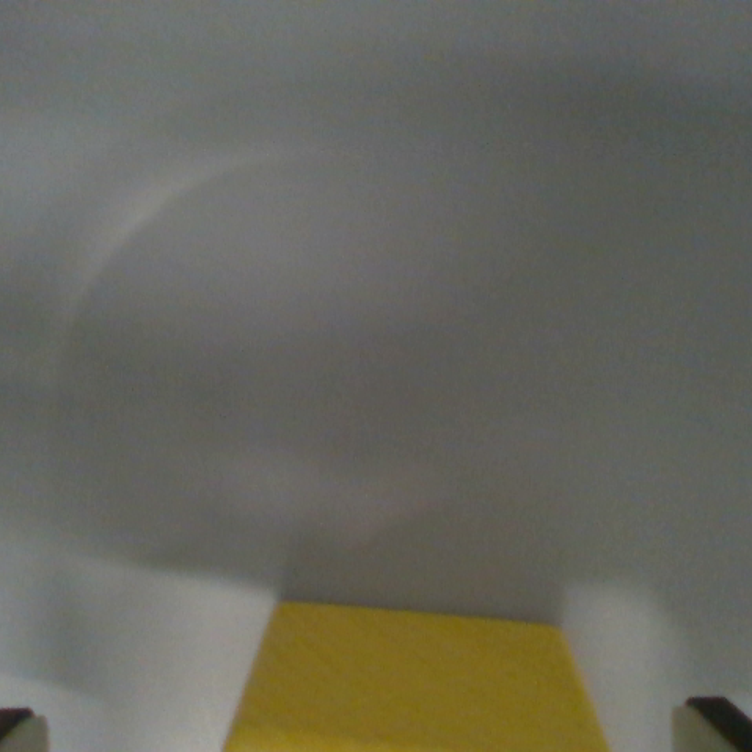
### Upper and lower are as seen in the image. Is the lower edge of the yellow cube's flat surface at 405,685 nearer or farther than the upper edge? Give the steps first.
Normal (right, down, forward): x=0.07, y=-0.99, z=-0.10
Result: nearer

